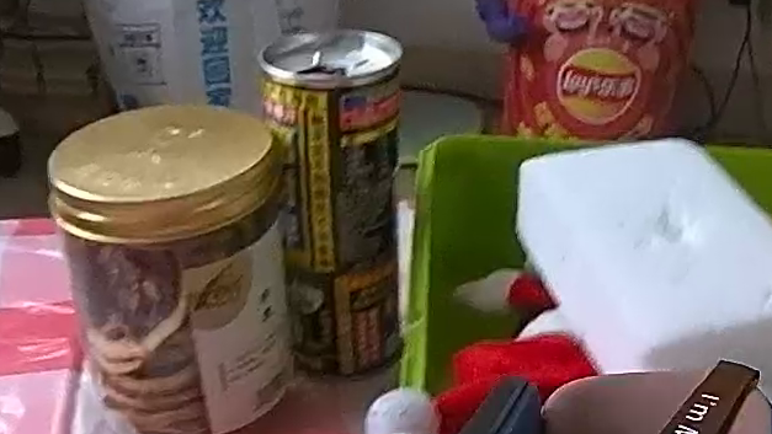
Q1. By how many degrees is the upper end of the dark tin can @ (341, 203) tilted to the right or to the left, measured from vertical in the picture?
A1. 4 degrees left.

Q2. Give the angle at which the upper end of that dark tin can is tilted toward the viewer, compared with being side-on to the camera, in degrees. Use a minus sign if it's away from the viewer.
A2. 28

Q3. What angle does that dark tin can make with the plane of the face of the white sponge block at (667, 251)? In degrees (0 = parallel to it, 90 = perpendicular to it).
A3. 83 degrees.

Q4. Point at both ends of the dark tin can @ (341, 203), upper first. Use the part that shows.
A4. (332, 31) and (358, 375)

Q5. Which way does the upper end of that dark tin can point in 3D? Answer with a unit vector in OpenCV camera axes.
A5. x=-0.05, y=-0.88, z=-0.46

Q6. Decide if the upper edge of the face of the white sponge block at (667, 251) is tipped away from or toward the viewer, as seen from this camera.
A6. Away.

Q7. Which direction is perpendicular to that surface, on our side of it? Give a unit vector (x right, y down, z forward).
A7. x=-0.03, y=-0.82, z=-0.57

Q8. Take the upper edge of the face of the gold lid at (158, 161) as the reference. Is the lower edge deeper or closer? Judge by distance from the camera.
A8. Closer.

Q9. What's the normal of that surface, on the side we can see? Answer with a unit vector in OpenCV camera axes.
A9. x=0.00, y=-0.87, z=-0.50

